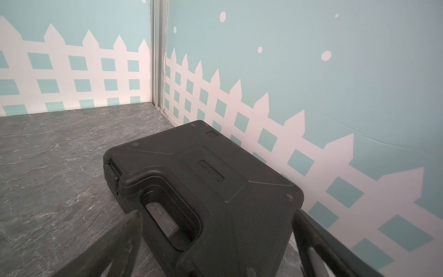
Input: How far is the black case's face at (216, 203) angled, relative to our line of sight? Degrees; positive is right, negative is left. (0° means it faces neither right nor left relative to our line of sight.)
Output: 16
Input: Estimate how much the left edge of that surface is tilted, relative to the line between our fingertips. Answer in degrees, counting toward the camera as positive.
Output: 13
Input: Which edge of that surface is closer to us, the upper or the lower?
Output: The lower edge.
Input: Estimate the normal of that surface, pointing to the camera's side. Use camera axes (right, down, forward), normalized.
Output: [0.24, -0.82, -0.52]
